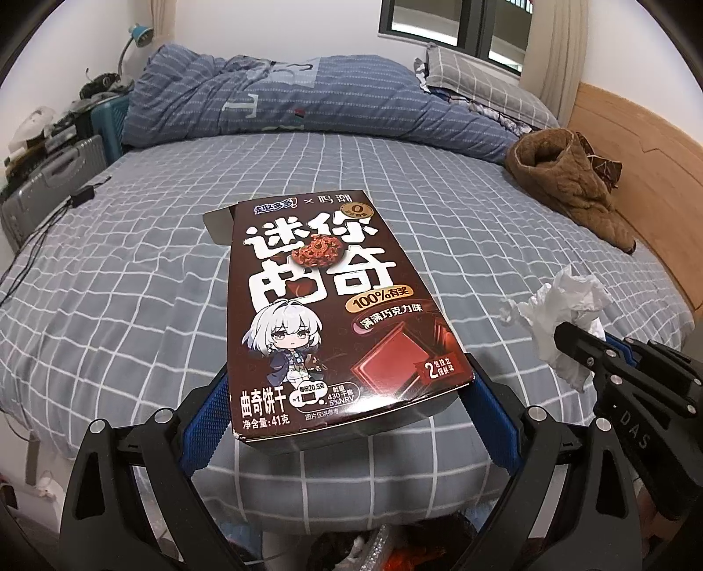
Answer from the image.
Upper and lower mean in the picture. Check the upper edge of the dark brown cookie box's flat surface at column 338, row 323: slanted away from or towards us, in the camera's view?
Away from us
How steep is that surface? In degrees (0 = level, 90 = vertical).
6°
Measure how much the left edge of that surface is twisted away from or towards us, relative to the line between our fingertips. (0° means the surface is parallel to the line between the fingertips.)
2° towards us
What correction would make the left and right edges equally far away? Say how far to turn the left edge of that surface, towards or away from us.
Turn it 1° away from us
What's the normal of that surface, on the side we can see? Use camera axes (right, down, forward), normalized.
[0.05, -0.68, -0.74]
